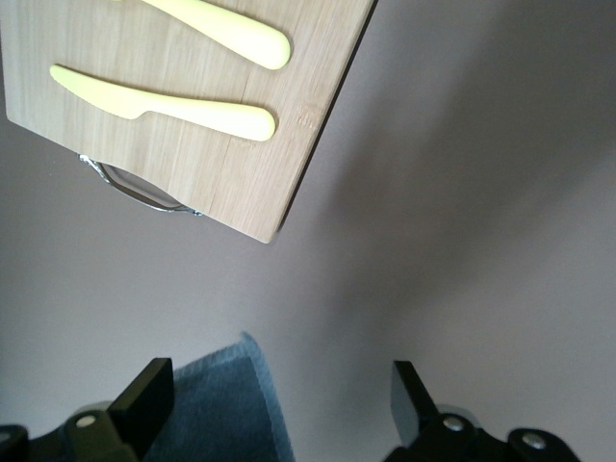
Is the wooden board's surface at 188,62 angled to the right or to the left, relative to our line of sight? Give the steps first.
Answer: Normal (right, down, forward): (-0.23, 0.44, -0.87)
Result: left
